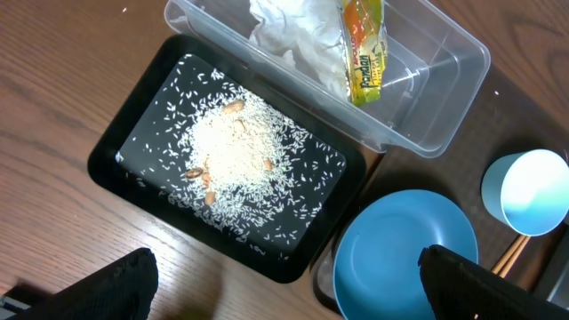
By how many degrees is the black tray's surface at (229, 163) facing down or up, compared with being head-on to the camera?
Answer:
Down by 5 degrees.
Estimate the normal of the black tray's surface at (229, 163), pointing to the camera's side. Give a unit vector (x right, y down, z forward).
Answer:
x=0.16, y=0.08, z=-0.98
